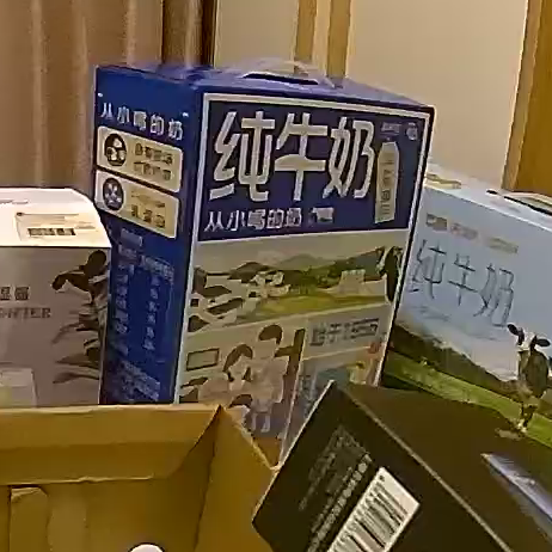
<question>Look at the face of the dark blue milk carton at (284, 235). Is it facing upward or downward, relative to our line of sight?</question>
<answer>Downward</answer>
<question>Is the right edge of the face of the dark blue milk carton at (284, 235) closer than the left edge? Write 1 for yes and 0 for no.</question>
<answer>0</answer>
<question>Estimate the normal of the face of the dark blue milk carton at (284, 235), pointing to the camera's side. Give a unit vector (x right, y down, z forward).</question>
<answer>[0.70, 0.32, -0.64]</answer>
